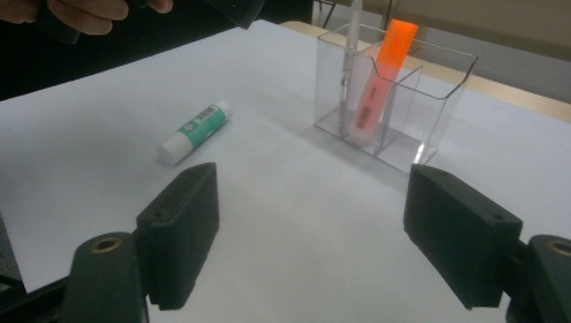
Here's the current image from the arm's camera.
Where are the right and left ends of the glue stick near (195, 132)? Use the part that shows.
(229, 104) and (160, 160)
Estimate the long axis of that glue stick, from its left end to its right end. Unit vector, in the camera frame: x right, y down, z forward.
(0.48, -0.61, 0.63)
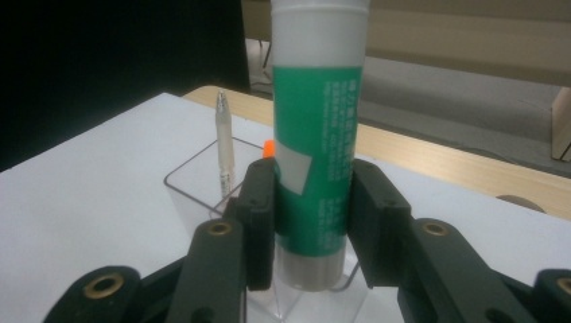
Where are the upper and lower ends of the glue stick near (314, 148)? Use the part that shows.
(324, 0) and (305, 290)
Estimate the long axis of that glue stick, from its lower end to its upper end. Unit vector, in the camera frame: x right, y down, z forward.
(0.03, -0.94, -0.33)
